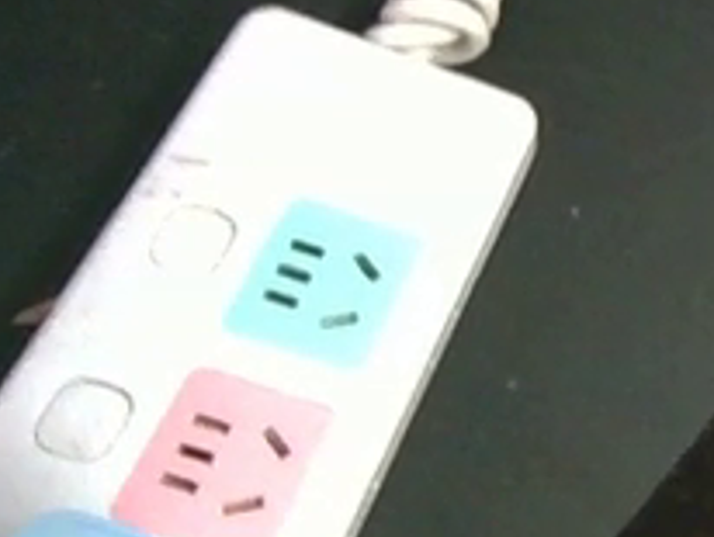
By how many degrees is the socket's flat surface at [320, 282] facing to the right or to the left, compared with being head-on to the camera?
3 degrees left

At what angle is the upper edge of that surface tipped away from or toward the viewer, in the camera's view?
15 degrees away

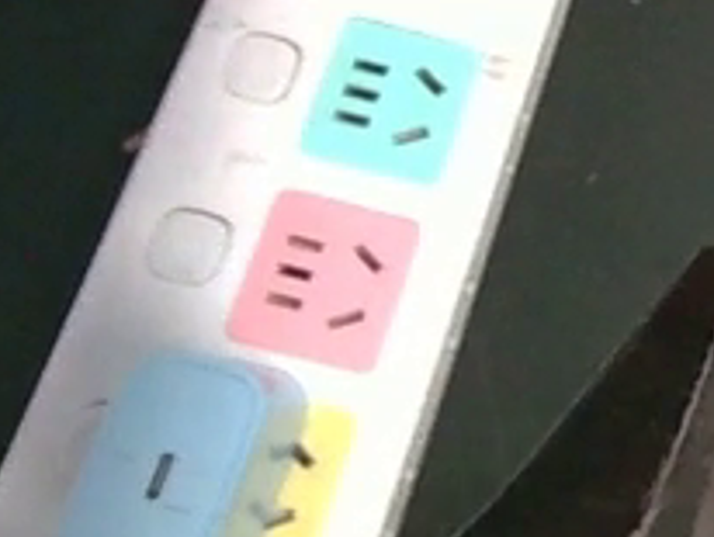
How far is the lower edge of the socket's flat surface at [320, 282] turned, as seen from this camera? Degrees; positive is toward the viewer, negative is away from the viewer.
5

